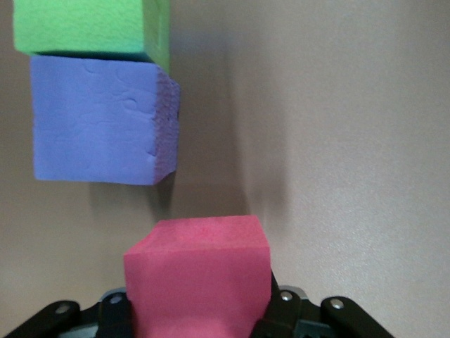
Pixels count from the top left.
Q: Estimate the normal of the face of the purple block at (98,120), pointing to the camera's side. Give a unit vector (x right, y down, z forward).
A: x=-0.04, y=0.11, z=-0.99
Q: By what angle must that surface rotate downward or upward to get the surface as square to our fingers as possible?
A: 0 deg
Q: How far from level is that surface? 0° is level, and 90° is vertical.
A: 7 deg
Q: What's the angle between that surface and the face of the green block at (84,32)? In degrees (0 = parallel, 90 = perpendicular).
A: 3 deg
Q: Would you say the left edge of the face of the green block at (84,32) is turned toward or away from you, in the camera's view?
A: away from me
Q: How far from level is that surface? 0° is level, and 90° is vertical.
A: 4 deg
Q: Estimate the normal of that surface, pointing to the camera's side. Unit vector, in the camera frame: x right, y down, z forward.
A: x=-0.08, y=0.12, z=-0.99
